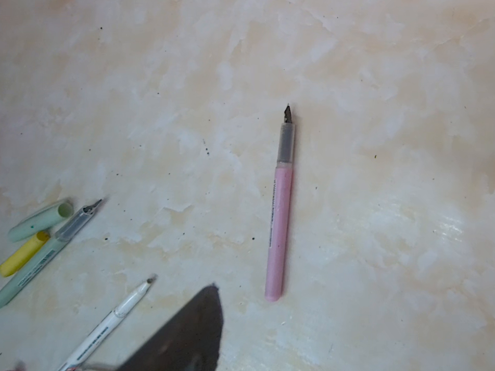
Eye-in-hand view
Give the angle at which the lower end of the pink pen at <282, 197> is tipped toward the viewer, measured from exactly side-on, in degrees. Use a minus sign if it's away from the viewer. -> 2
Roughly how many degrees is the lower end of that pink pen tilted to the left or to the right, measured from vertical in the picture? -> 5 degrees left
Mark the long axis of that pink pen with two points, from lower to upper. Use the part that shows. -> <273, 301> and <290, 105>
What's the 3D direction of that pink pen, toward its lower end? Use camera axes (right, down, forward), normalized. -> (-0.09, 0.99, -0.06)
